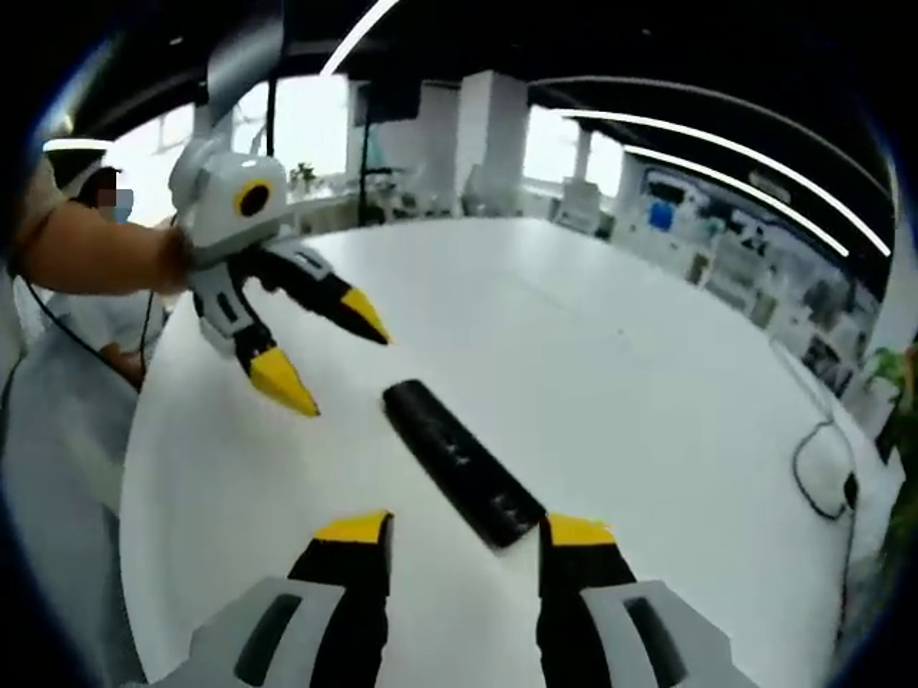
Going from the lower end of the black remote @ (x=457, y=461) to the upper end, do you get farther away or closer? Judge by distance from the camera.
Farther away
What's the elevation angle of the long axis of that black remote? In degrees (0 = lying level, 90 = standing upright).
0 degrees
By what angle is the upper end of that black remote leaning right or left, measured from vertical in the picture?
Left by 40 degrees
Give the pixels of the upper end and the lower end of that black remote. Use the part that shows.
(x=394, y=383) and (x=523, y=536)
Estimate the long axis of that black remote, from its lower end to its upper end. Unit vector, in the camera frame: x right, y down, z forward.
x=-0.58, y=-0.49, z=0.65
